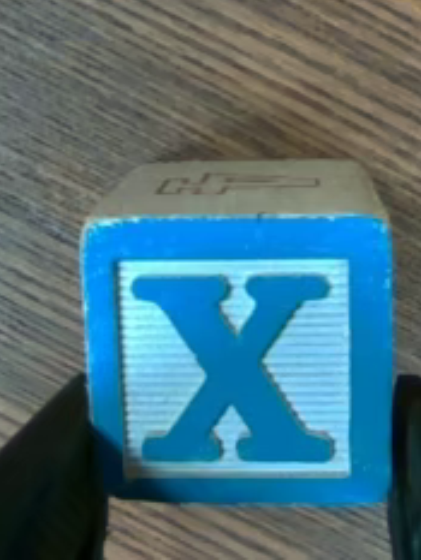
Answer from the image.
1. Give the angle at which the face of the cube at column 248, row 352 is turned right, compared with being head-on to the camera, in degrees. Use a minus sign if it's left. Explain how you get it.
Normal (right, down, forward): x=-0.09, y=0.30, z=-0.95
Result: -3
